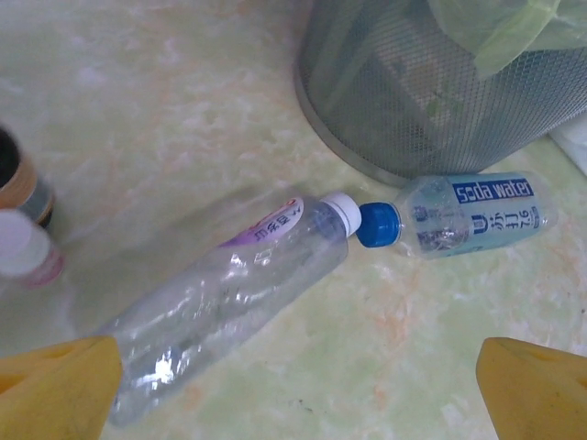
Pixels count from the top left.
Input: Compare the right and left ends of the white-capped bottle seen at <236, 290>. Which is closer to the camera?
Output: the left end
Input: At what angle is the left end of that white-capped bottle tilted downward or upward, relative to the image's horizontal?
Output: 37° downward
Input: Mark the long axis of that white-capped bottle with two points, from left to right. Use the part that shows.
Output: <93, 397> and <354, 202>
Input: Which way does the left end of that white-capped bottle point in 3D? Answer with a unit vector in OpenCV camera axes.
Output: x=-0.73, y=0.52, z=-0.44
